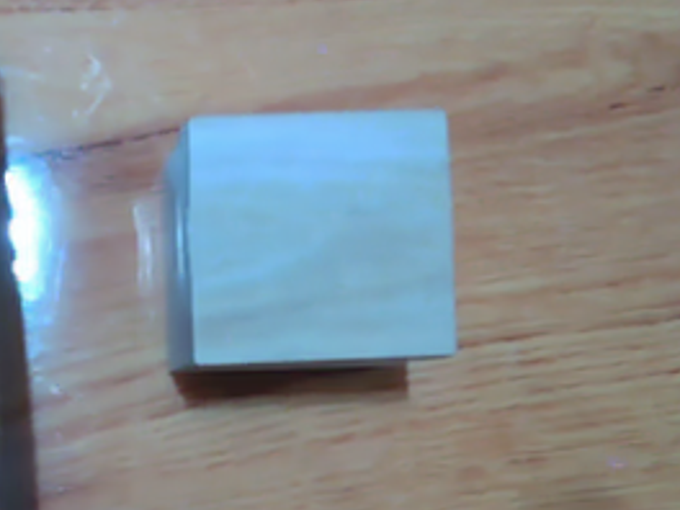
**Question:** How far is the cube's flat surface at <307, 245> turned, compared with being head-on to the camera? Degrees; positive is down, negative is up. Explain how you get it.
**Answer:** Normal (right, down, forward): (0.27, -0.11, -0.95)
Result: -7

